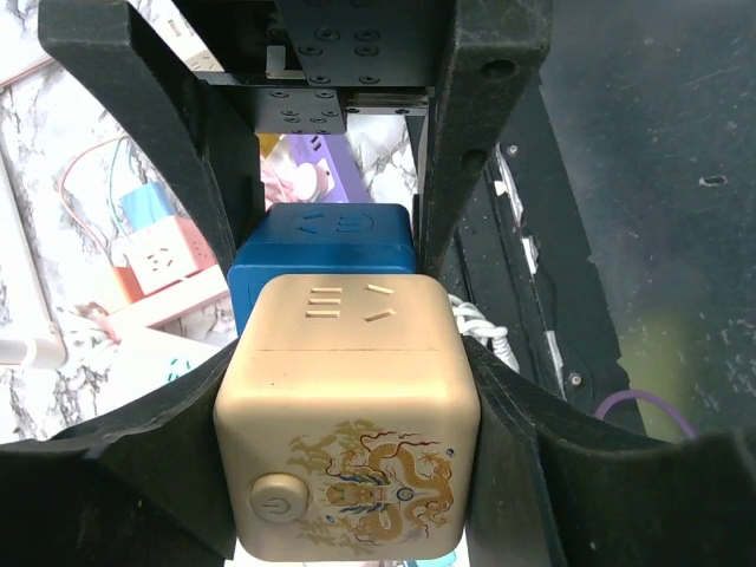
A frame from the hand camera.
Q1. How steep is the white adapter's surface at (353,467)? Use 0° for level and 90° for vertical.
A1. 39 deg

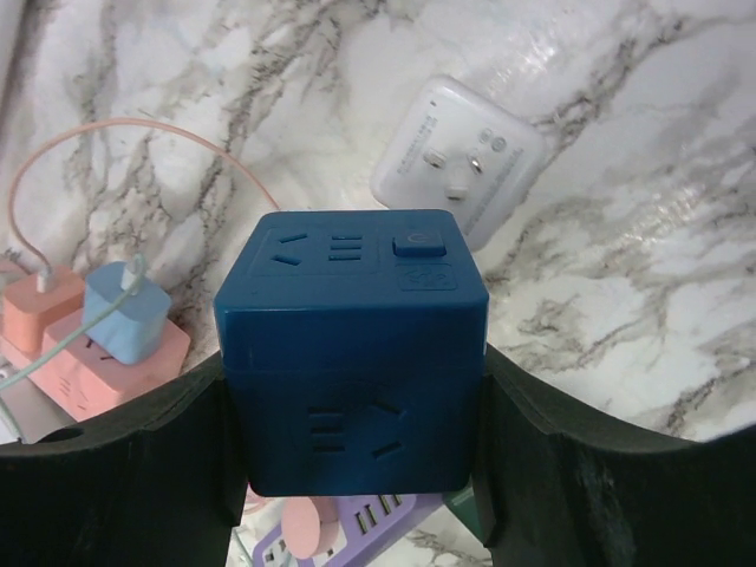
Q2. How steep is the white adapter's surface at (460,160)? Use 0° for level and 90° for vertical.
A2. 4 deg

